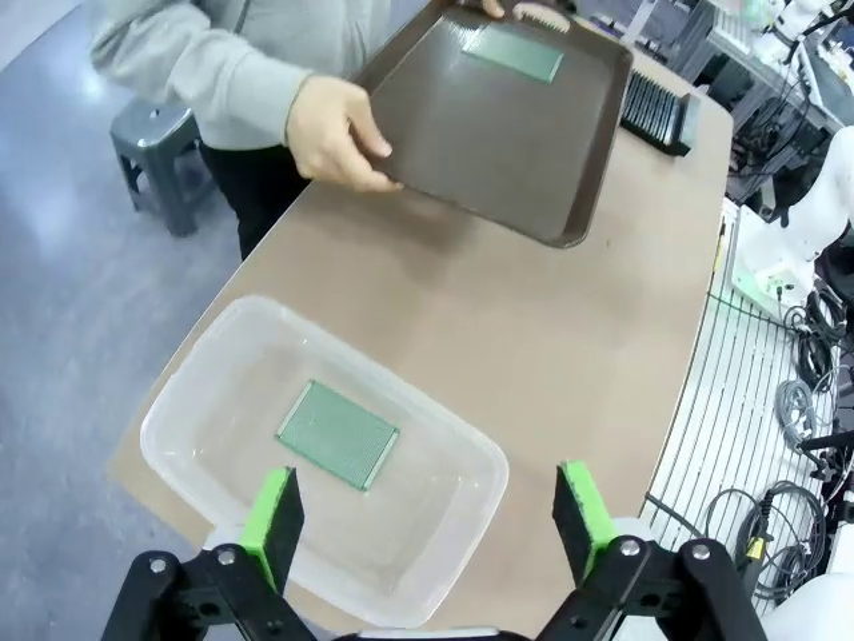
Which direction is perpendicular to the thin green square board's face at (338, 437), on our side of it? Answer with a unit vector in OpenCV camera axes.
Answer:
(0.14, -0.35, -0.92)
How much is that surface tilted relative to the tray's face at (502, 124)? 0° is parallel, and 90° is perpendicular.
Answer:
7°
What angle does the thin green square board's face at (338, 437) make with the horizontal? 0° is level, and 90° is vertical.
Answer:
1°
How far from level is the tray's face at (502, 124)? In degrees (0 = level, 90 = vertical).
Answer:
7°
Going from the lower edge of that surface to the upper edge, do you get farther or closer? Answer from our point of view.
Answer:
farther
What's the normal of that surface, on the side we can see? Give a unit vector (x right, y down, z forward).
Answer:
(0.03, -0.35, -0.94)
